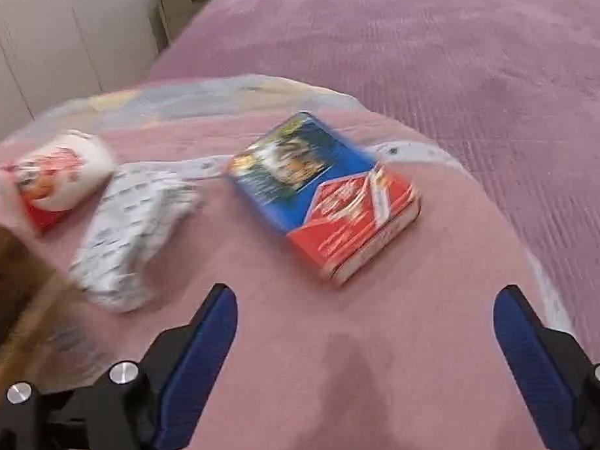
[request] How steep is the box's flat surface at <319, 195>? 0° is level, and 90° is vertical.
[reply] 5 degrees
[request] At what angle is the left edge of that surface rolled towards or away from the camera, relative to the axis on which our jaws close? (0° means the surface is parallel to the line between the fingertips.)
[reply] away by 4 degrees
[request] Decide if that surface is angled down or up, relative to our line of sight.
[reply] up
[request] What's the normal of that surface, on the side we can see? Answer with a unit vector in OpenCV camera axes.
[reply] x=-0.20, y=-0.53, z=-0.82
